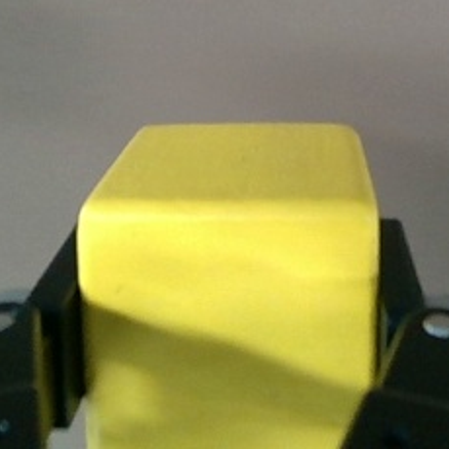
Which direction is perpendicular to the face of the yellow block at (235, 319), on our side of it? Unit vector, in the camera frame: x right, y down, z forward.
x=-0.08, y=0.38, z=-0.92
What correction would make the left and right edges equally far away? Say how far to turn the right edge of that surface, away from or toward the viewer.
Turn it 4 degrees away from the viewer.
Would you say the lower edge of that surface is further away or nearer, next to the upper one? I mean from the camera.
Further away.
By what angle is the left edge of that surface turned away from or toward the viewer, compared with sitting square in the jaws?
0 degrees.
